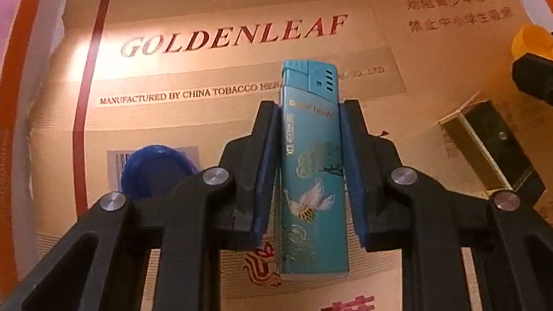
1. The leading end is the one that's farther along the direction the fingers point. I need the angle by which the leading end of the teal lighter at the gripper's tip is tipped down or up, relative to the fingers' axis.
40 degrees up.
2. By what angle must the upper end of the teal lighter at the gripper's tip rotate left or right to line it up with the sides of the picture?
0 degrees.
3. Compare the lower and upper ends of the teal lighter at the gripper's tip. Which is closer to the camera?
Lower.
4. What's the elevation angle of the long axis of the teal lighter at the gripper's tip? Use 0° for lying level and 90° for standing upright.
1 degree.
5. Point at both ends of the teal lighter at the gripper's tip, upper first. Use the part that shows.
(x=311, y=60) and (x=311, y=276)
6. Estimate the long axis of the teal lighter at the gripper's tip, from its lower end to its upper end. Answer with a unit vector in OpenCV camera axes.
[0.04, -0.98, 0.21]
